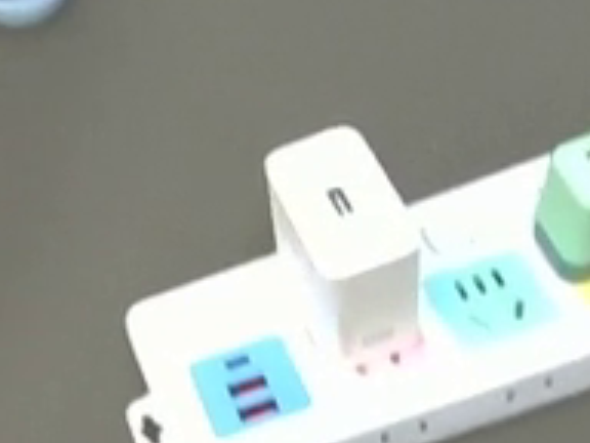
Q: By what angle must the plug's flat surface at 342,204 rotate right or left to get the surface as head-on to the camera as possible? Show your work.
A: Normal (right, down, forward): (-0.07, -0.57, -0.82)
Result: turn it 3° right
